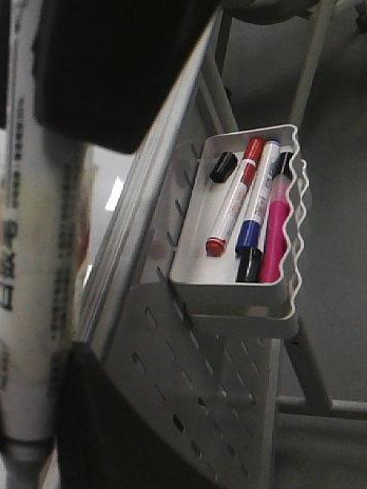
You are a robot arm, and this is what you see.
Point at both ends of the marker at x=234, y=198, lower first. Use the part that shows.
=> x=210, y=256 and x=260, y=138
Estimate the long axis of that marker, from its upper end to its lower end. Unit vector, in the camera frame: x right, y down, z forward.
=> x=-0.32, y=0.72, z=-0.61
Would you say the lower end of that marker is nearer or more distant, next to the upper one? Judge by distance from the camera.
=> nearer
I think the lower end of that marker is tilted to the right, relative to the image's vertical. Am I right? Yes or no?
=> no
